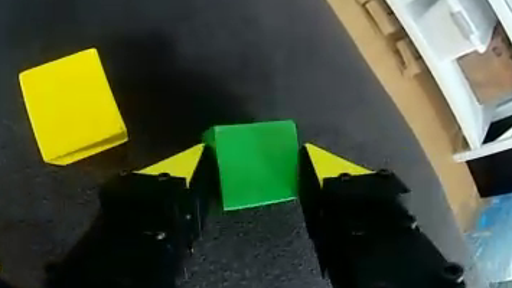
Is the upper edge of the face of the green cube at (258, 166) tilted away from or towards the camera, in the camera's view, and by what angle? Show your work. Normal (right, down, forward): (0.32, -0.11, -0.94)
Result: away by 2 degrees
